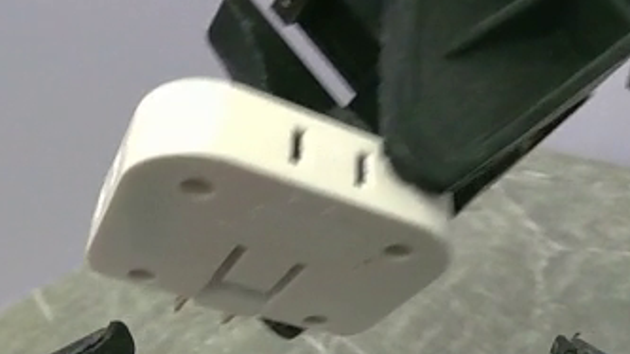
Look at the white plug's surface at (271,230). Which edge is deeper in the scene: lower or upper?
the lower edge
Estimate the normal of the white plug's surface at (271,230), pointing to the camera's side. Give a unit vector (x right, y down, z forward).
(-0.06, 0.80, -0.60)
